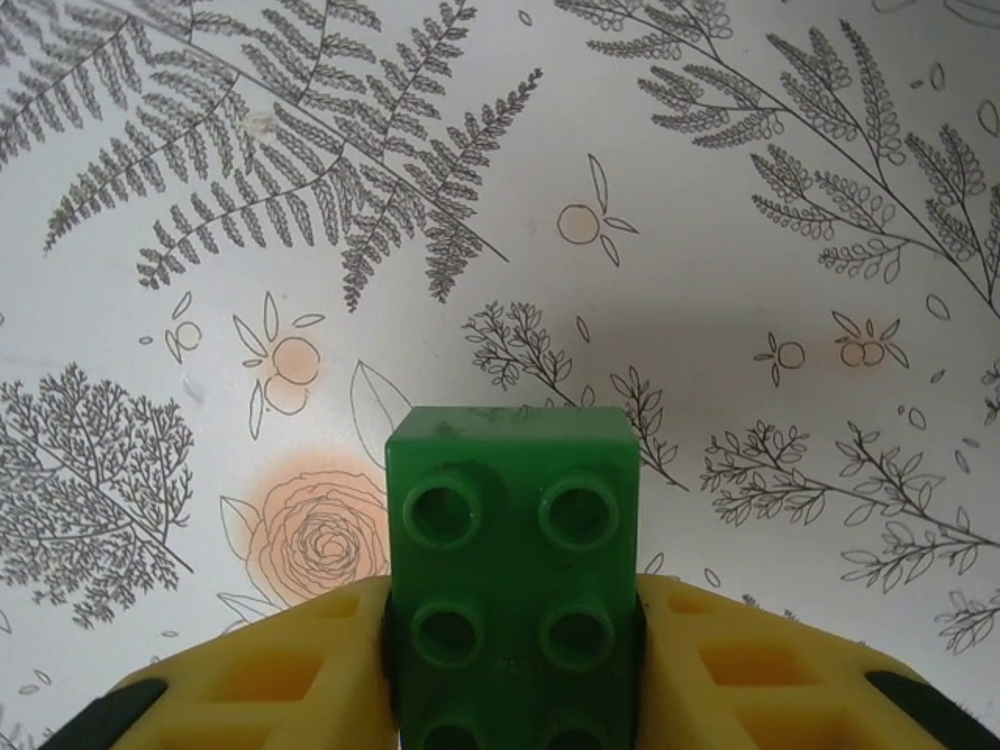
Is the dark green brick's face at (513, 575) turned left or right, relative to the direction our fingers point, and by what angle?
left by 3°
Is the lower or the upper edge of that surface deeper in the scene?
the lower edge
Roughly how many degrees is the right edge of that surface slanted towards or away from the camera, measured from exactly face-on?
towards the camera by 2°
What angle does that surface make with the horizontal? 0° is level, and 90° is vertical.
5°
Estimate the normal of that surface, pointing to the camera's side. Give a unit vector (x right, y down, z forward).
[-0.05, 0.10, -0.99]
